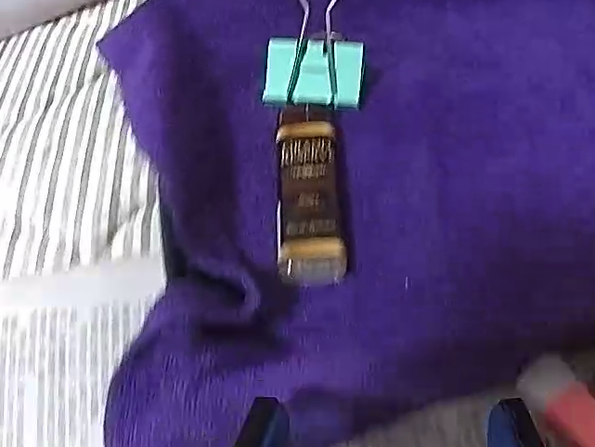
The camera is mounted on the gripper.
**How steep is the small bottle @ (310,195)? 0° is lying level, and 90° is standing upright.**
1°

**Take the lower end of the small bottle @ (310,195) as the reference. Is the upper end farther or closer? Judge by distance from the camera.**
farther

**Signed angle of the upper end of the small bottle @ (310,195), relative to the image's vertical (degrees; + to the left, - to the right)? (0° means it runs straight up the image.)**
2

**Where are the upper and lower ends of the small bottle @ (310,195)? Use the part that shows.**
(307,105) and (314,284)

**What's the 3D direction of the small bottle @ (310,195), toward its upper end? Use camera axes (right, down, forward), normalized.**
[-0.03, -0.80, 0.59]

